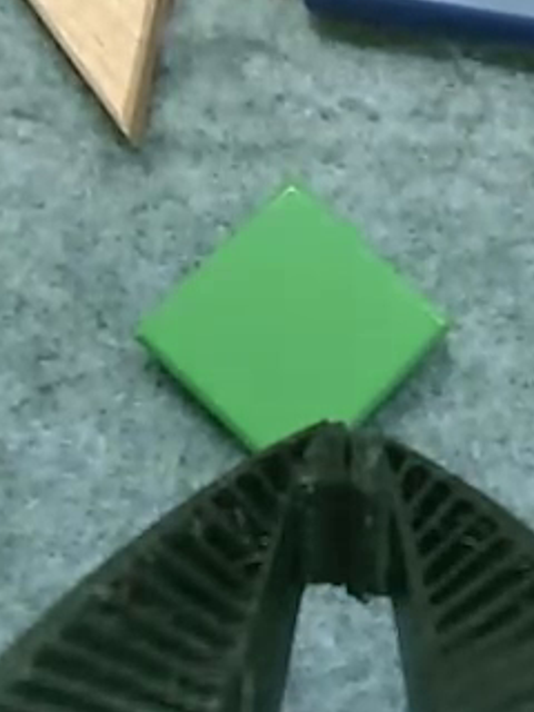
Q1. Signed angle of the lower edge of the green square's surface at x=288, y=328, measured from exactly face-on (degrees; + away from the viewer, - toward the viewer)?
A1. -7

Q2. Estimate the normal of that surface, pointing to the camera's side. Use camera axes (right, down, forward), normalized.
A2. x=-0.10, y=-0.09, z=-0.99

